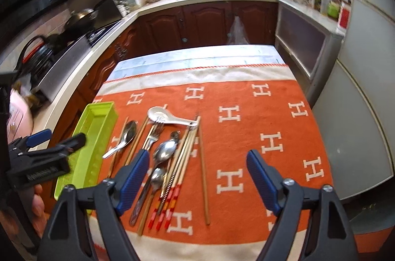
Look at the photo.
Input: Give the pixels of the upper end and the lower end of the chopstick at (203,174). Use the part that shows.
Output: (199,123) and (208,225)
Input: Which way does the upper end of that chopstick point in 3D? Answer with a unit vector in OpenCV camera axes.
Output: (-0.07, -0.85, 0.52)
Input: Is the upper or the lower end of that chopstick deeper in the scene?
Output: The upper end
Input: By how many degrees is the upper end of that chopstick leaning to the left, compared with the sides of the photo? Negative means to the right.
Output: 5
